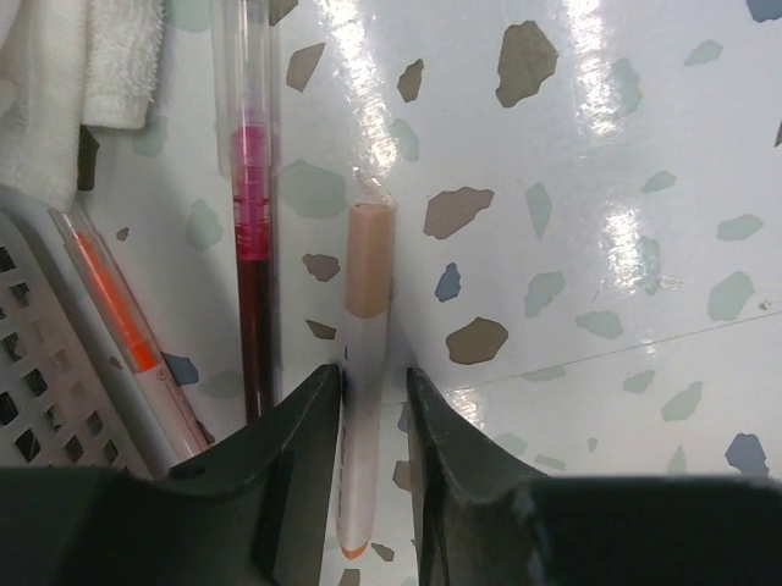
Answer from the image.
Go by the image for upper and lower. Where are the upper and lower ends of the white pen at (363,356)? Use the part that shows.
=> (372,171) and (354,558)
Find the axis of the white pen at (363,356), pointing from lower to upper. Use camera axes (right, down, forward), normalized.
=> x=0.07, y=-0.92, z=-0.38
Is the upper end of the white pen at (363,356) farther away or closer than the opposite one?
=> Closer
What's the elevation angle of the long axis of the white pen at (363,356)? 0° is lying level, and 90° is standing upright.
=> 3°
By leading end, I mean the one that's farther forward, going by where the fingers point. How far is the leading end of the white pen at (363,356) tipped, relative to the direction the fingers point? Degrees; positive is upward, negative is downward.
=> 65
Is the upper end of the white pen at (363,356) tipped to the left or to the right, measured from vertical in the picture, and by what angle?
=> Right by 3°
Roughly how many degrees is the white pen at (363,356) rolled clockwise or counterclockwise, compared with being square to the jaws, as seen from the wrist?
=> CW by 4°
